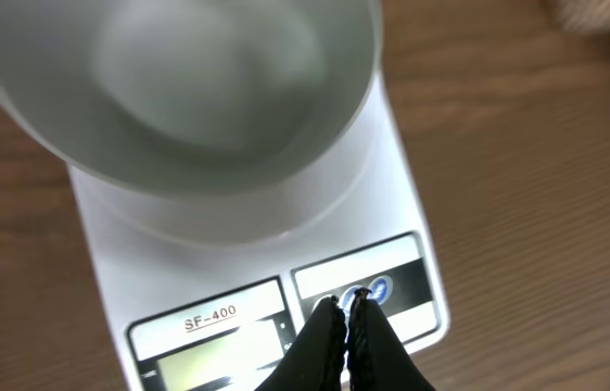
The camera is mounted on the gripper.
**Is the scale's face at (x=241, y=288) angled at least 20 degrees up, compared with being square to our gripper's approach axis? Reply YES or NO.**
YES

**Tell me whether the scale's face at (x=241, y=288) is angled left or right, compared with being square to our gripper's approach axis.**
Right

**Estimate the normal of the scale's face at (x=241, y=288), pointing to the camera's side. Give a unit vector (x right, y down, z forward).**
(0.13, -0.05, -0.99)

